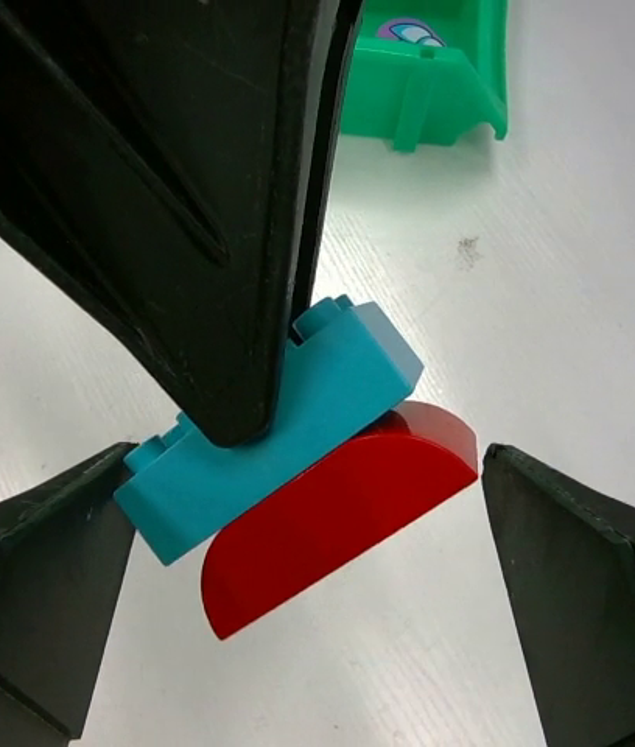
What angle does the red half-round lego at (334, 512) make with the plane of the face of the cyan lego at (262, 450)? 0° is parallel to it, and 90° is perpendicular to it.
2 degrees.
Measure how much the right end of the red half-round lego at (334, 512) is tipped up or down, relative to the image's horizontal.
36 degrees up.
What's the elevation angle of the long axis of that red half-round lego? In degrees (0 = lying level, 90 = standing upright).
25 degrees.
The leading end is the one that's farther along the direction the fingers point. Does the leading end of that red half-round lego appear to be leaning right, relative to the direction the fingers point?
Yep.
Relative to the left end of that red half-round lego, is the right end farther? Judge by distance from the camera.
Nope.
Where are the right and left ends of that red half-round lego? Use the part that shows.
(462, 419) and (200, 608)
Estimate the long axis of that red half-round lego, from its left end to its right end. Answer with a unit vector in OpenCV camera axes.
x=0.76, y=-0.61, z=-0.23
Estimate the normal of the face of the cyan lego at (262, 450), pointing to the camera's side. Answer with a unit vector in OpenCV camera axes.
x=-0.16, y=0.10, z=-0.98
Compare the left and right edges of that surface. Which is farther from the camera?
Left.
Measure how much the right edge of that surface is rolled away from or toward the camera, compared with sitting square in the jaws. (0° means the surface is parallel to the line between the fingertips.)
9 degrees toward.
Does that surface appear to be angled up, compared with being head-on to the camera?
Nope.
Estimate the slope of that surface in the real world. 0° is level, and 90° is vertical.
25 degrees.
